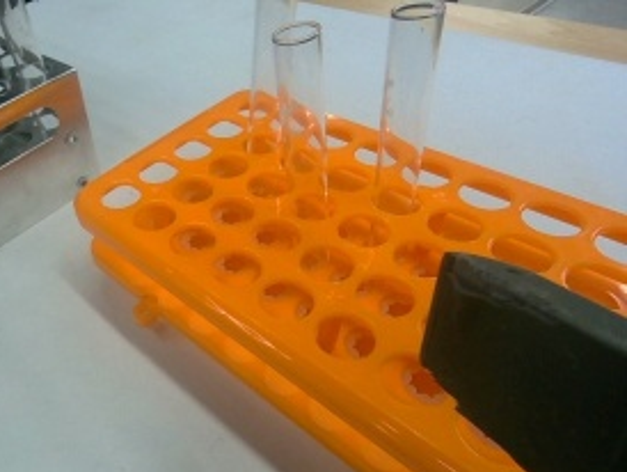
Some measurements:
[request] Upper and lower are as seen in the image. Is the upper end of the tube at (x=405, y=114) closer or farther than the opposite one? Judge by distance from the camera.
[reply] closer
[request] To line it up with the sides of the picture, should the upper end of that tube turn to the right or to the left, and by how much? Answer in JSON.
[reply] {"turn": "left", "degrees": 7}
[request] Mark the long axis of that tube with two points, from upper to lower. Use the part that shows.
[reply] (x=418, y=2) and (x=393, y=213)
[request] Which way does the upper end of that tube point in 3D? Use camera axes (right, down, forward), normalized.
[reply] x=-0.03, y=-0.71, z=-0.71
